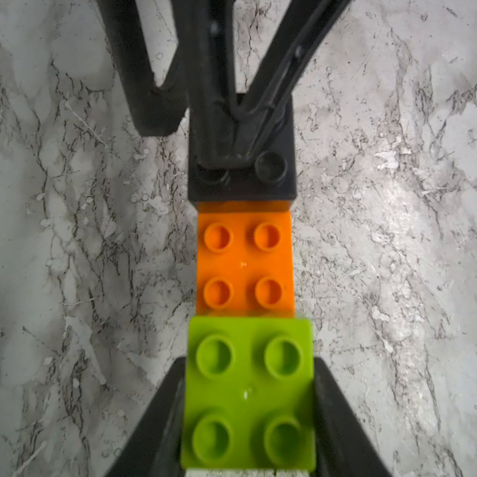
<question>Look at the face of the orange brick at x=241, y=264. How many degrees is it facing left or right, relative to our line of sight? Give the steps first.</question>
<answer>Normal (right, down, forward): x=-0.02, y=-0.08, z=-1.00
Result: Left by 1 degree.</answer>
